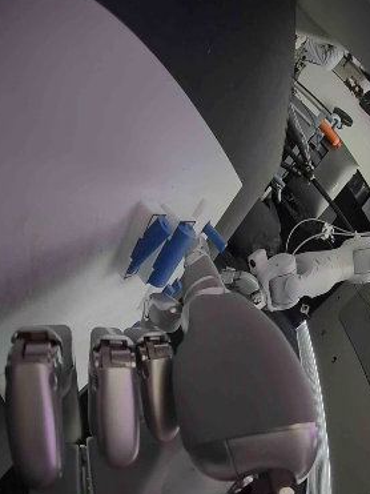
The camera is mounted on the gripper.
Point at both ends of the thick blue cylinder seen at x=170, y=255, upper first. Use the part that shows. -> x=189, y=224 and x=152, y=286
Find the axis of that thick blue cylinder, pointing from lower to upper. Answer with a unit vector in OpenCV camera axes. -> [0.58, -0.73, -0.35]
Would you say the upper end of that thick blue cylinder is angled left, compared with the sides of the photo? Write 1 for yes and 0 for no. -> 0
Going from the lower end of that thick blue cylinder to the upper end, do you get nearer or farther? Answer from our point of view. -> Nearer
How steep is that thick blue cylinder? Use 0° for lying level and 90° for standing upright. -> 2°
